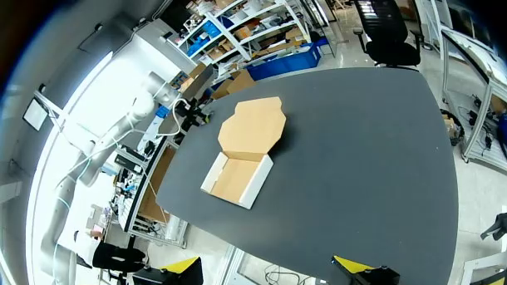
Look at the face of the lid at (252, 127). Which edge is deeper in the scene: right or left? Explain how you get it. Normal (right, down, forward): (-0.63, -0.36, -0.68)
Result: Left
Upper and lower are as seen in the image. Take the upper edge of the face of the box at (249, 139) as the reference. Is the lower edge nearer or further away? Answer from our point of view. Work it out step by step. Normal (right, down, forward): (-0.64, -0.35, -0.68)
Result: Nearer
